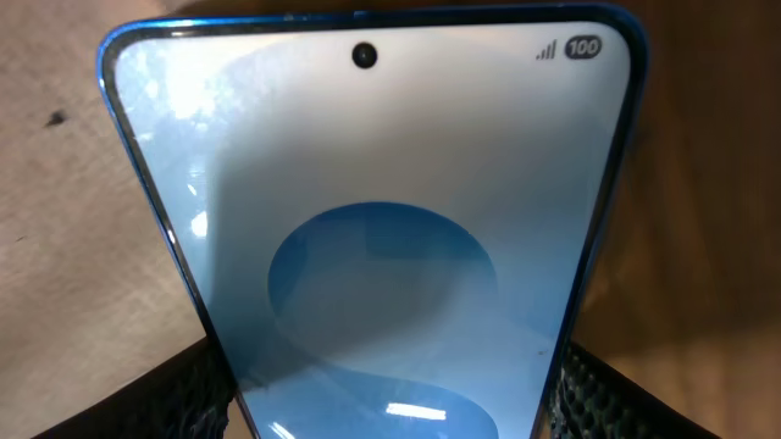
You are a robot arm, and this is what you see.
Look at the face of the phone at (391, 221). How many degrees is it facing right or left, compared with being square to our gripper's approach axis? Left by 2 deg.
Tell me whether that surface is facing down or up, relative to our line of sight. Down.
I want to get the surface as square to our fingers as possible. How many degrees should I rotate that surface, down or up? Turn it up by 3 deg.
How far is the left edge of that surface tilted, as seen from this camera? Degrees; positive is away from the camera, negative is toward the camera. 3
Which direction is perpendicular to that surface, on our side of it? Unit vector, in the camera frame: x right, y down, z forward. [-0.05, 0.49, -0.87]
